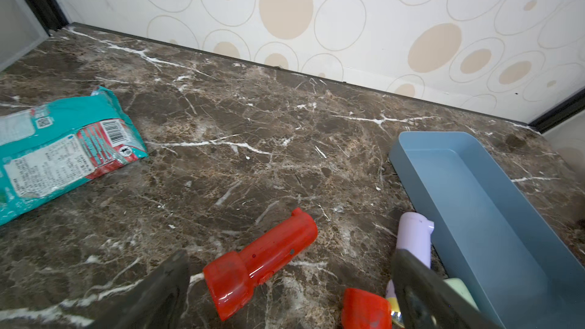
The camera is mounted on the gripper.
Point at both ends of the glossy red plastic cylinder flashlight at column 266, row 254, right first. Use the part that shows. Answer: column 312, row 218 and column 211, row 297
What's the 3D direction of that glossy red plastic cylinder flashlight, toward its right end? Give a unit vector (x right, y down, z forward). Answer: (0.74, -0.36, 0.56)
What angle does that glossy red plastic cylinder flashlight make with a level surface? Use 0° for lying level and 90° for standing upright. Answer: 6 deg
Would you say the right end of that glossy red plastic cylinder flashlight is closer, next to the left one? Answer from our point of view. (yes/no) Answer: No
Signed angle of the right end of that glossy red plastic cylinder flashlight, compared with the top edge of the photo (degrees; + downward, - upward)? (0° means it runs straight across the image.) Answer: -38
